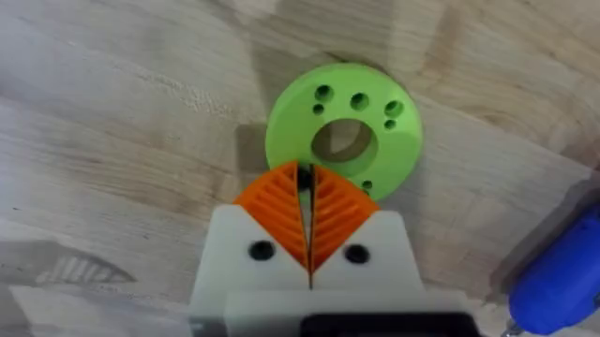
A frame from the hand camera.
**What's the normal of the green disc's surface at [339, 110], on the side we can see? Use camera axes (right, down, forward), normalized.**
x=0.02, y=0.49, z=-0.87

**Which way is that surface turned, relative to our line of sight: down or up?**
Down.

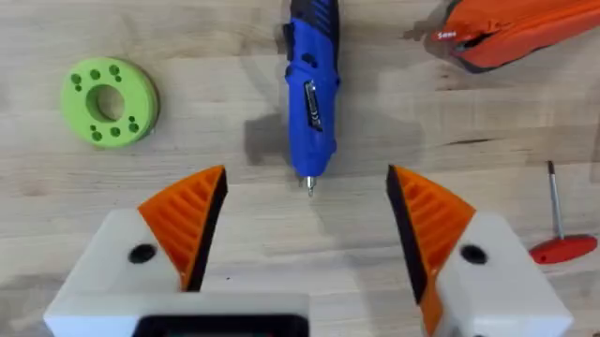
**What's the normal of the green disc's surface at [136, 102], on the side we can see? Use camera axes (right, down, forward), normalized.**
x=0.03, y=0.23, z=-0.97

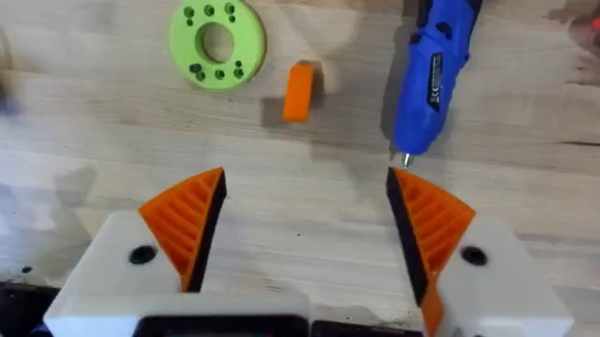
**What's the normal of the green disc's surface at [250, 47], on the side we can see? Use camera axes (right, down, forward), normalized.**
x=-0.08, y=0.37, z=-0.92

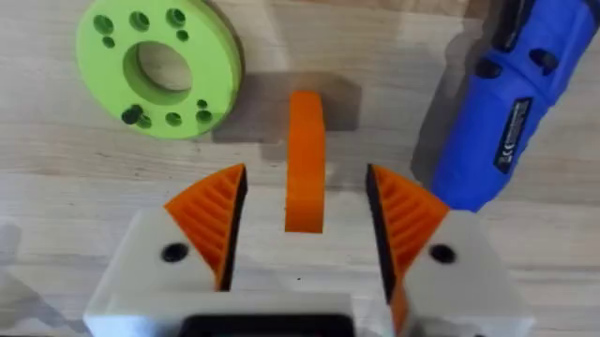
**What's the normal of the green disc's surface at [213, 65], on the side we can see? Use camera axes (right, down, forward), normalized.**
x=-0.01, y=0.60, z=-0.80

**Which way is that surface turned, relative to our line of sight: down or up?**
Down.

